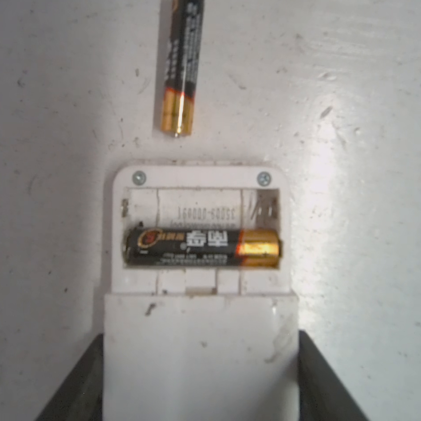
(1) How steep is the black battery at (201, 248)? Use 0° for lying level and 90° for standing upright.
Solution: 2°.
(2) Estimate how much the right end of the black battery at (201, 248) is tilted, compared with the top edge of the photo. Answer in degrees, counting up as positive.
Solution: -1
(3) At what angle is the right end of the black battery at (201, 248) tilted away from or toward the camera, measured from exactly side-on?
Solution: 0°.
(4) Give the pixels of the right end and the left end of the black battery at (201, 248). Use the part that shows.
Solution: (281, 250) and (124, 246)
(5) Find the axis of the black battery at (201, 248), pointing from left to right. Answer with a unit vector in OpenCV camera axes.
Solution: x=1.00, y=0.00, z=0.02
